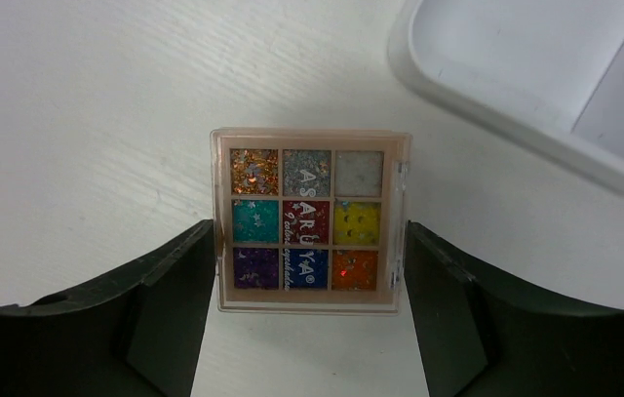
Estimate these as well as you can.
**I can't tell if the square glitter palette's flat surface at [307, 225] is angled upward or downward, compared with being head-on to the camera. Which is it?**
Down

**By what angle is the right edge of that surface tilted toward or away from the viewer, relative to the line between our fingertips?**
0°

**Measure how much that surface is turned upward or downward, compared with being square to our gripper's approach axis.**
38° up

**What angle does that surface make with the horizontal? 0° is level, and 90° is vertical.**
3°

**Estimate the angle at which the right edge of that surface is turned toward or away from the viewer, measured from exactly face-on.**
2° toward

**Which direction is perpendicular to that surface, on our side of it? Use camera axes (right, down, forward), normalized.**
x=-0.02, y=0.25, z=-0.97

